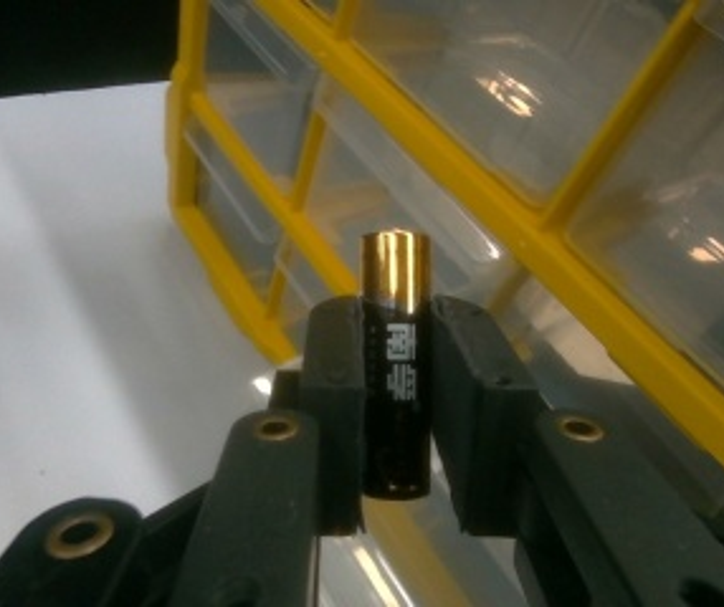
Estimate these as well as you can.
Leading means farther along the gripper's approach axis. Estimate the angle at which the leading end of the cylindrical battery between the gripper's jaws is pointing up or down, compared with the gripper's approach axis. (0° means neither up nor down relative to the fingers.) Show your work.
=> Ends: upper (397,231); lower (401,499)
Axis, lower to upper (right, down, forward): x=-0.01, y=-0.99, z=0.15
Fingers: x=-0.04, y=-0.31, z=0.95
Result: up by 63°
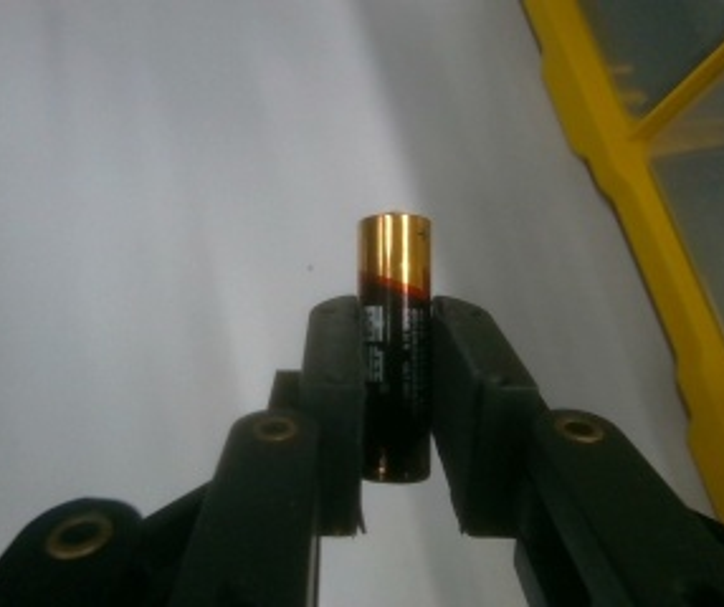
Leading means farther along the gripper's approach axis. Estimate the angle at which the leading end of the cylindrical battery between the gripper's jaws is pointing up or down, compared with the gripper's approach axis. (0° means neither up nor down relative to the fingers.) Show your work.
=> Ends: upper (400,213); lower (397,482)
Axis, lower to upper (right, down, forward): x=0.01, y=-1.00, z=0.00
Fingers: x=-0.04, y=-0.31, z=0.95
Result: up by 72°
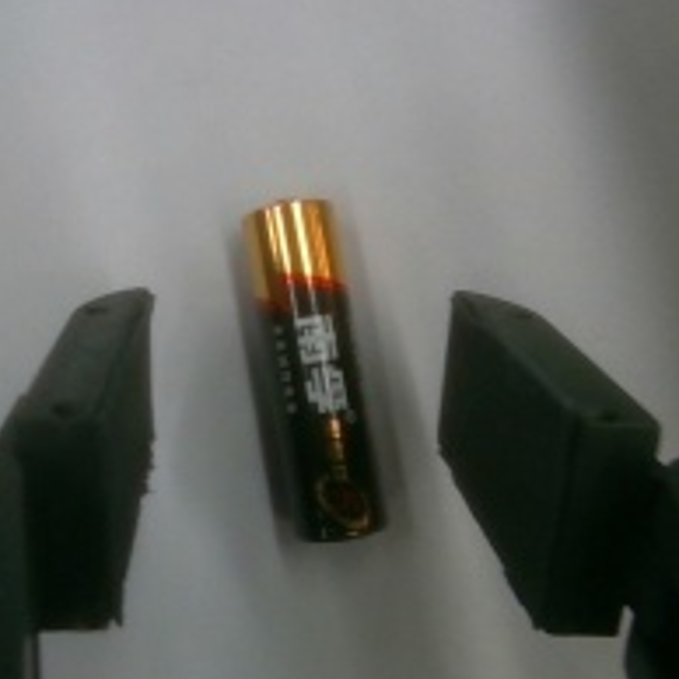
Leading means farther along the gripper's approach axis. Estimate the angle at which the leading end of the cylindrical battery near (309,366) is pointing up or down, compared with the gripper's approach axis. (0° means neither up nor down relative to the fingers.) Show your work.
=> Ends: upper (288,200); lower (330,540)
Axis, lower to upper (right, down, forward): x=-0.12, y=-0.99, z=0.04
Fingers: x=-0.14, y=-0.36, z=0.92
Result: up by 66°
